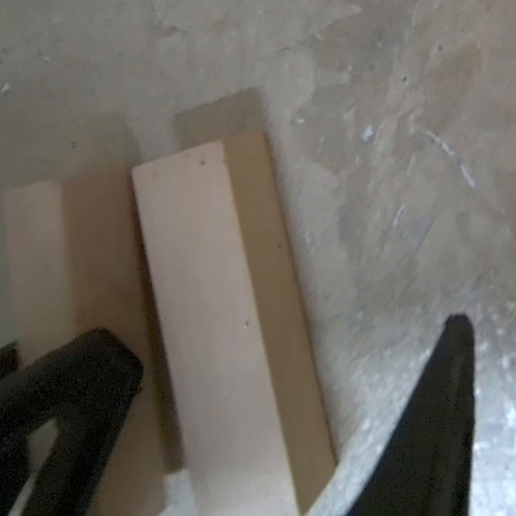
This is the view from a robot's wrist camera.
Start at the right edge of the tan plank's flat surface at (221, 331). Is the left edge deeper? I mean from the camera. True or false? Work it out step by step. Normal (right, down, forward): [-0.59, 0.26, -0.76]
Result: true
